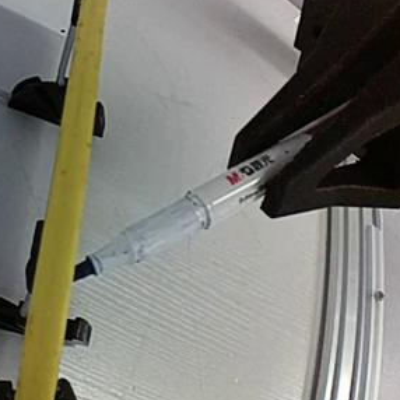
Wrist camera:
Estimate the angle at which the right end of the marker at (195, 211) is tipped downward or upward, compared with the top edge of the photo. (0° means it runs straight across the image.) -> up by 31 deg
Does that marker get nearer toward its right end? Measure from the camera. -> no
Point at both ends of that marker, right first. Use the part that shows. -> (310, 136) and (75, 279)
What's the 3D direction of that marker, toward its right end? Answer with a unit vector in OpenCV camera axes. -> x=0.78, y=-0.46, z=0.42
